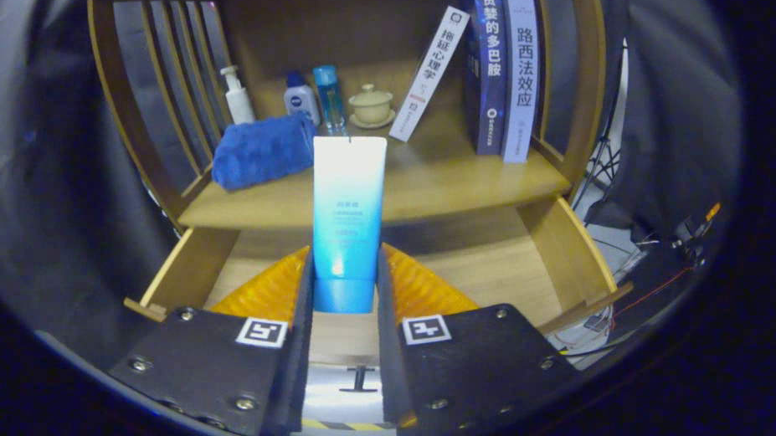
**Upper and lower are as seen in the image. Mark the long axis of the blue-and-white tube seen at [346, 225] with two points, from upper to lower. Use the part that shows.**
[349, 136] and [343, 313]

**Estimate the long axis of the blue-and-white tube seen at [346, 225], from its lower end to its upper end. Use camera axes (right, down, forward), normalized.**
x=0.02, y=-1.00, z=-0.06

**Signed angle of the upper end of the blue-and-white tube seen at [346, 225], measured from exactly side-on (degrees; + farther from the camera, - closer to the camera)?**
-6

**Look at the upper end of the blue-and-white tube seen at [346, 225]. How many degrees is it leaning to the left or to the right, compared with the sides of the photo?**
to the right by 2 degrees

